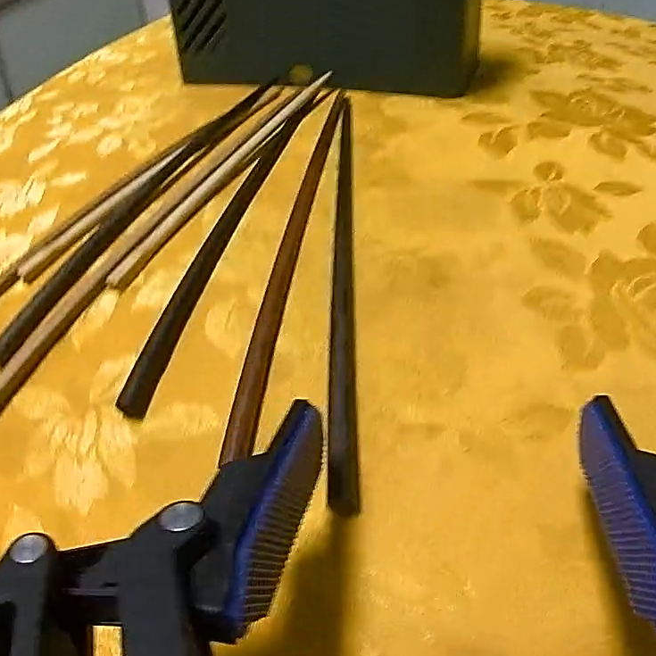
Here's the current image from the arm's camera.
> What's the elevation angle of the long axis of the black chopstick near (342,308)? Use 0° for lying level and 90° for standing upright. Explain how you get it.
Ends: lower (346,516); upper (349,99)
Axis, upper to lower (right, down, forward): (-0.02, 0.71, -0.70)
Up: (-0.12, -0.69, -0.72)
Result: 1 degree.
